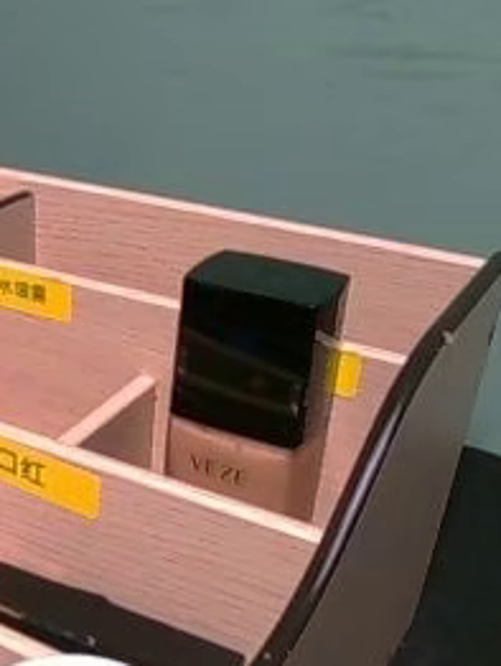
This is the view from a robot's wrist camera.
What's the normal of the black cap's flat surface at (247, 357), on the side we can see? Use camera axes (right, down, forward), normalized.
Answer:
x=-0.34, y=0.34, z=-0.87
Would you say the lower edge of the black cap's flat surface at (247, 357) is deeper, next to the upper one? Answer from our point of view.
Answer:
yep
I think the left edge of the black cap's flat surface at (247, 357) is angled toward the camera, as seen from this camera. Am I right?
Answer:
nope
